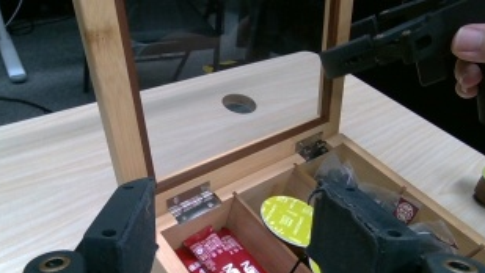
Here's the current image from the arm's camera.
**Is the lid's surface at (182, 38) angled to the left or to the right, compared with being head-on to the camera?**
Right

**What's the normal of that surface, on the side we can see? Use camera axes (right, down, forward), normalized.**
(0.72, 0.24, -0.65)

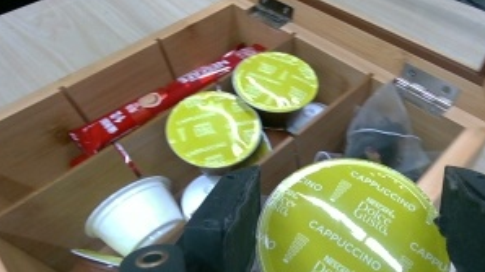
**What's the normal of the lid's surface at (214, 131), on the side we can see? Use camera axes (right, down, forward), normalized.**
(0.03, -0.54, -0.84)

